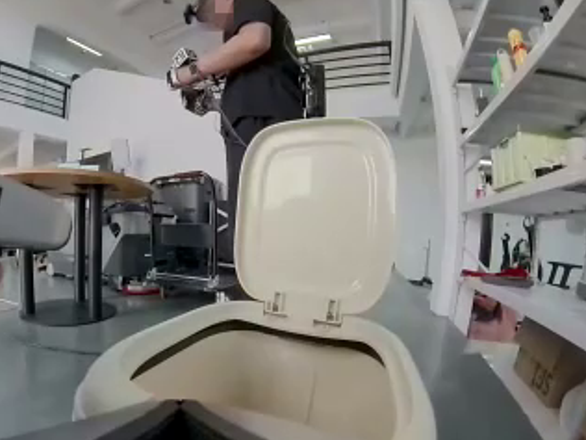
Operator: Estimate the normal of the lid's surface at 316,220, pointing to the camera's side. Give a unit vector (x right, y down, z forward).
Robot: [-0.21, -0.17, -0.96]
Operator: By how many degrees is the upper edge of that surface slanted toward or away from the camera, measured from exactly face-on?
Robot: 10 degrees away
